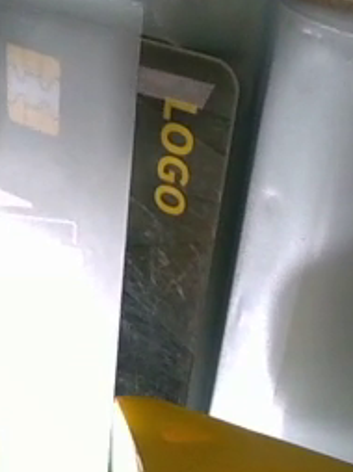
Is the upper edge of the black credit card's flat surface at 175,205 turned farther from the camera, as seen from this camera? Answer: No
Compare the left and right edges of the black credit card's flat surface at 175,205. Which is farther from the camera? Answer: Left
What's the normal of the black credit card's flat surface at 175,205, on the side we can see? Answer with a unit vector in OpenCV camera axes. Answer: [-0.49, 0.49, -0.72]
